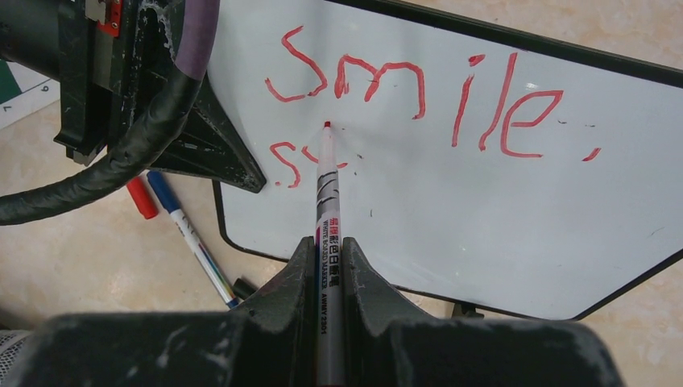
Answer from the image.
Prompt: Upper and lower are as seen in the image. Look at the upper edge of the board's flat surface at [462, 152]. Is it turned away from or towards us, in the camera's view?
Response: Towards us.

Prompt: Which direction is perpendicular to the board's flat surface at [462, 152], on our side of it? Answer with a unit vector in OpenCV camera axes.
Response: (-0.23, 0.66, -0.71)

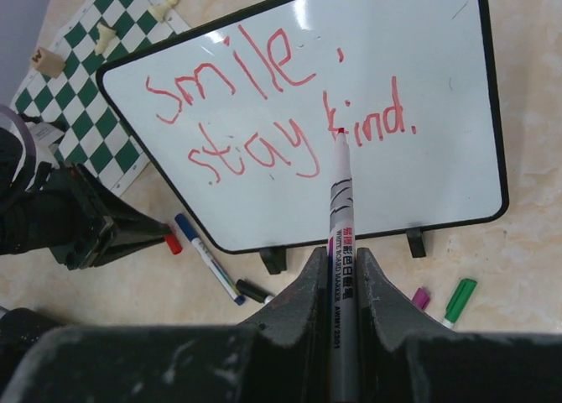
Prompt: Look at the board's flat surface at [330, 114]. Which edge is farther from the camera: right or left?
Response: The left edge.

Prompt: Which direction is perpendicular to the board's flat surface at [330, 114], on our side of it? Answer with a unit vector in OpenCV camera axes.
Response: (-0.31, 0.60, -0.74)

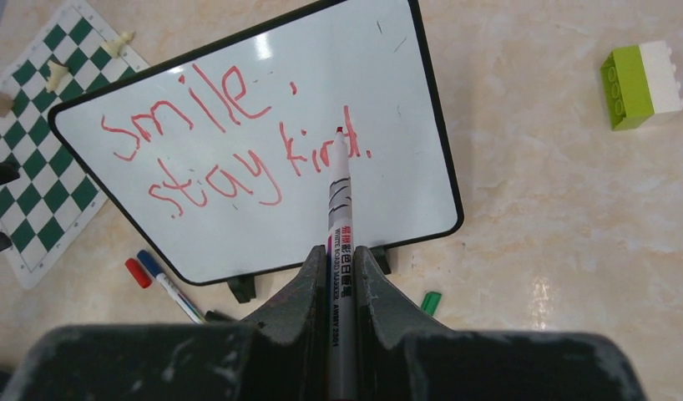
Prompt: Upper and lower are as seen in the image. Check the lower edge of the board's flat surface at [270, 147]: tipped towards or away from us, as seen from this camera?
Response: Away from us.

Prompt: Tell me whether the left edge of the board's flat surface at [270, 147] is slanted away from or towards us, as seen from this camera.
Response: Away from us.

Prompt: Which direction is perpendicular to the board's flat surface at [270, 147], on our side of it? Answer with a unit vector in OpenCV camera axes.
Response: (-0.08, 0.56, -0.82)

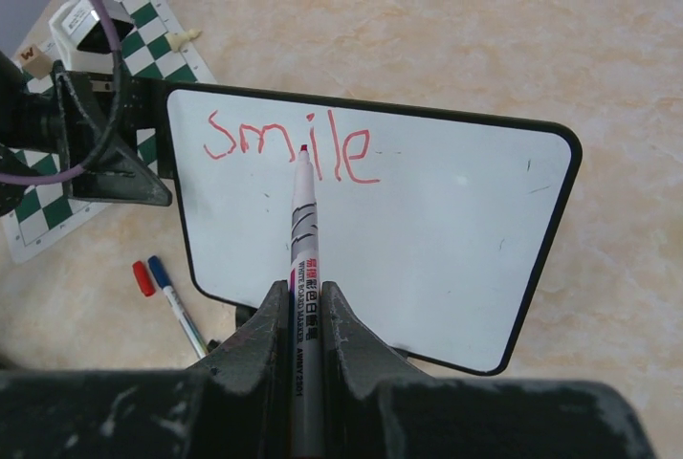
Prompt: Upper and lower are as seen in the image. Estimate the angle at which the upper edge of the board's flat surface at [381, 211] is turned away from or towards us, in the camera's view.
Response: 26° towards us.

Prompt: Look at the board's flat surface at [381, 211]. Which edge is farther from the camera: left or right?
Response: The left edge.

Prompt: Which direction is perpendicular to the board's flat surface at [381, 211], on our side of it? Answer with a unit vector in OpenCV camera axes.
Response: (-0.31, 0.47, -0.83)

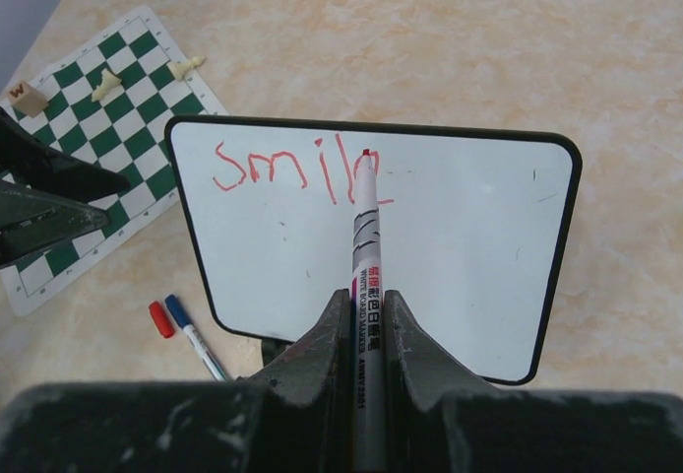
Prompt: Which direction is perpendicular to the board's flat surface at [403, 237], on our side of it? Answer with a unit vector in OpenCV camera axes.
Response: (-0.33, 0.46, -0.82)

